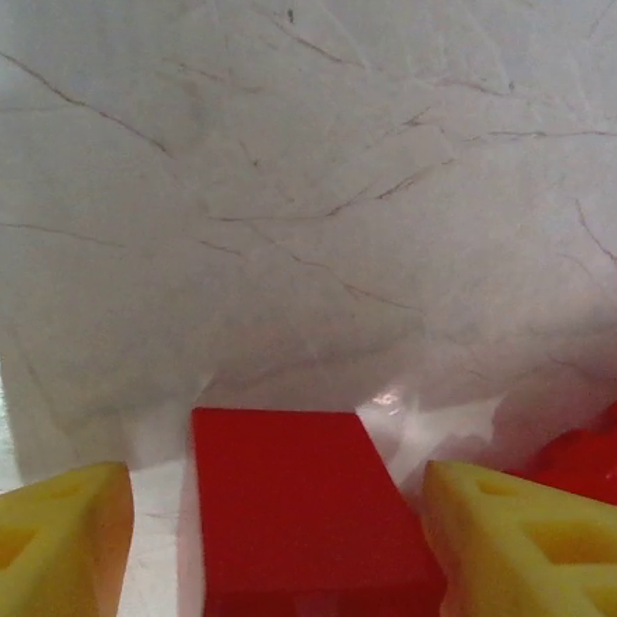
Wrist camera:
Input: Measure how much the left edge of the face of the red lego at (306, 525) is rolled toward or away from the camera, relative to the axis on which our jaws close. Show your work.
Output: Normal (right, down, forward): x=0.16, y=-0.93, z=-0.34
Line between the fingertips: x=1.00, y=-0.01, z=0.07
Result: Toward the camera by 8°.
